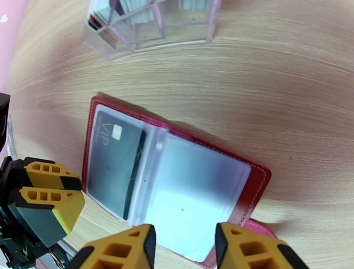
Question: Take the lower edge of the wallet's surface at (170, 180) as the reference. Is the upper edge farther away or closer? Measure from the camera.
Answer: Closer

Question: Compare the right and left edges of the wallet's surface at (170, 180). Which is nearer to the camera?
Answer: Right

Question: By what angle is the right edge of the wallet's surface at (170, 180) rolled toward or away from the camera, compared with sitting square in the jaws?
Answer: Toward by 20 degrees

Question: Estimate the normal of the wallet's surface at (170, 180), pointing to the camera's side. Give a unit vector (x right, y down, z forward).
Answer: x=-0.37, y=0.11, z=-0.92

